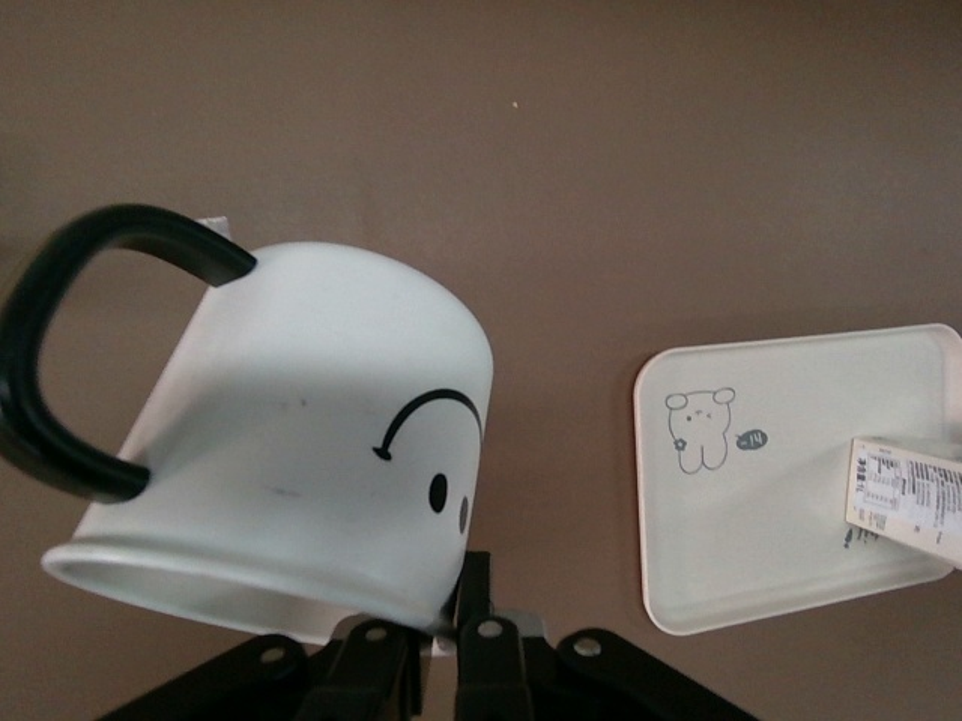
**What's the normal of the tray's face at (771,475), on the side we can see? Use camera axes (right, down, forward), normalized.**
(0.23, 0.05, -0.97)

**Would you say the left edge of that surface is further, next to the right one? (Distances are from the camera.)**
Nope.

